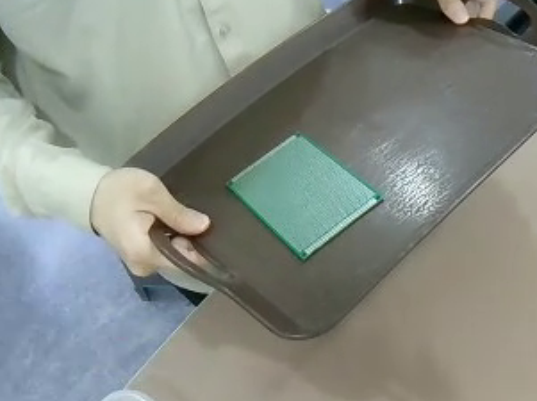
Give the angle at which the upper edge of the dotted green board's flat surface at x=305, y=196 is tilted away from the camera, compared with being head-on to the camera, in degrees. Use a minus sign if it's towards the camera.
41
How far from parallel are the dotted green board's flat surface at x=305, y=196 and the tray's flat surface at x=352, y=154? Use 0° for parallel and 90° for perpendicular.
1 deg
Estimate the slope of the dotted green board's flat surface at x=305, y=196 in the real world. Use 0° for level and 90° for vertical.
4 deg
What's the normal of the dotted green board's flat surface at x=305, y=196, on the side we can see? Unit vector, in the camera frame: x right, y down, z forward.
x=-0.30, y=-0.63, z=-0.71
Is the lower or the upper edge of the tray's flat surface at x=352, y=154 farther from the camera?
upper
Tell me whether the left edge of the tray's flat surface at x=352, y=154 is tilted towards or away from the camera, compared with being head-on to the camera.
away
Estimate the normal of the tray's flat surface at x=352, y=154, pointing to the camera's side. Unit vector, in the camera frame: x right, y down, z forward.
x=-0.32, y=-0.63, z=-0.71
